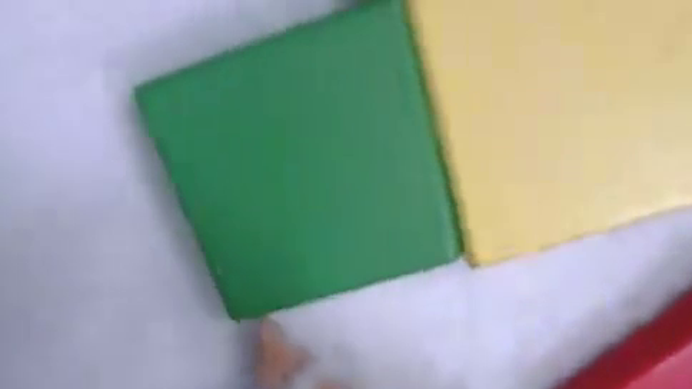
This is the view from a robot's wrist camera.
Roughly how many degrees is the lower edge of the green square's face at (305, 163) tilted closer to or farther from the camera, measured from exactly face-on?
13 degrees farther from the camera

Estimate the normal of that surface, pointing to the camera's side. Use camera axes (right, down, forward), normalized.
x=0.06, y=0.27, z=-0.96

